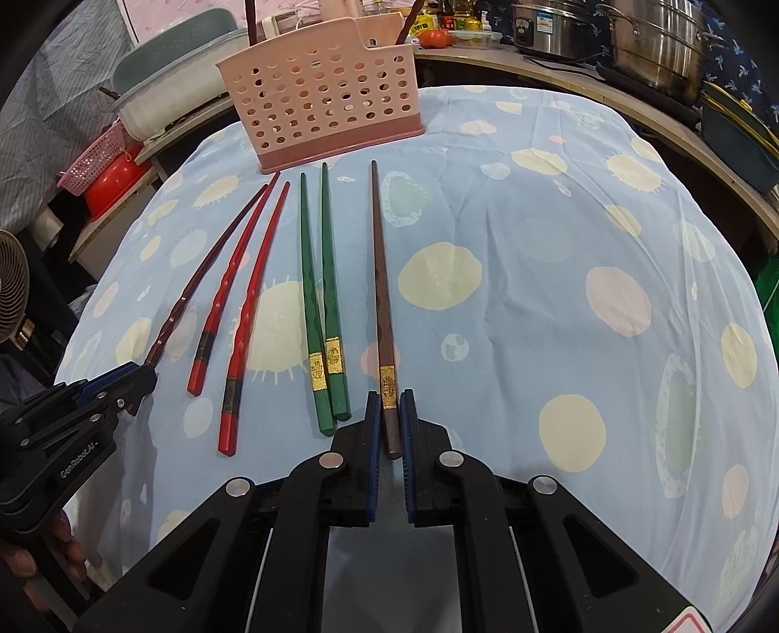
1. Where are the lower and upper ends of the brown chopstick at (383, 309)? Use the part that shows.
(394, 459) and (373, 160)
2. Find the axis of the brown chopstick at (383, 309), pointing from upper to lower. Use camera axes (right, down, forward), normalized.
x=0.07, y=0.81, z=-0.58
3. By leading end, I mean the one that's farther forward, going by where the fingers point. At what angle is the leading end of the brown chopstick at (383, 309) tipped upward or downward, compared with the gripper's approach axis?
Up by 41 deg.
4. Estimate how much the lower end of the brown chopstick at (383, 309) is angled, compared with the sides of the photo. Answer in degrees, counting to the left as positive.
-4
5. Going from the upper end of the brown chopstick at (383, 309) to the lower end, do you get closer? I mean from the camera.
Yes.
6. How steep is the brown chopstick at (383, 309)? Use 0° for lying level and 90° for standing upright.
1 deg.
